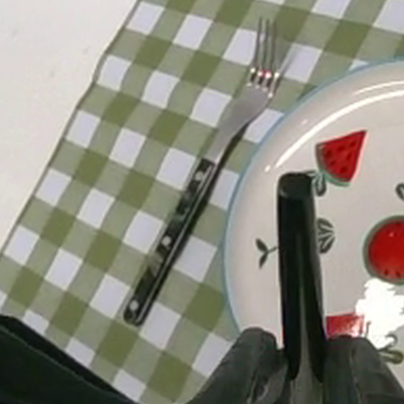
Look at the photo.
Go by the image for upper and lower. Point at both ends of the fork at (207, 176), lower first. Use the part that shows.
(127, 321) and (287, 30)

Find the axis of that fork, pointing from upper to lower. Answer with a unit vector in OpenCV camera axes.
(-0.48, 0.88, -0.07)

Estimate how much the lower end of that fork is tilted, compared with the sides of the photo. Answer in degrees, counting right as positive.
-29

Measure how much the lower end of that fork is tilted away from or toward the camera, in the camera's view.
toward by 6°

